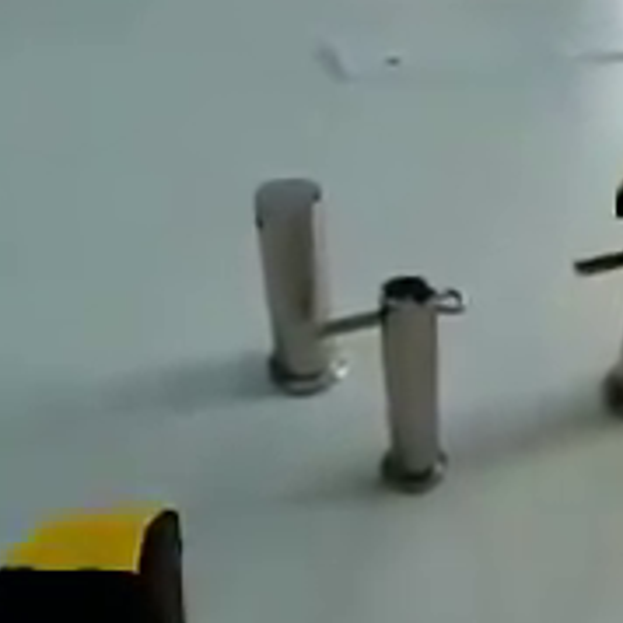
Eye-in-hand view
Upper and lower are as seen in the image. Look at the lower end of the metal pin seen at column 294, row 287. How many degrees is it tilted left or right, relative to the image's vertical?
7 deg right.
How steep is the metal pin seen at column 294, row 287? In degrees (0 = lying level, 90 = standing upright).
89 deg.
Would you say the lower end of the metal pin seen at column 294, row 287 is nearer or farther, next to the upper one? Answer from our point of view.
Farther.
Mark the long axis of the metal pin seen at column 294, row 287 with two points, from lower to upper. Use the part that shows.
column 309, row 394 and column 284, row 179
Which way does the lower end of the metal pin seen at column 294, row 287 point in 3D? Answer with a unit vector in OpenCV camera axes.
[0.08, 0.79, 0.60]
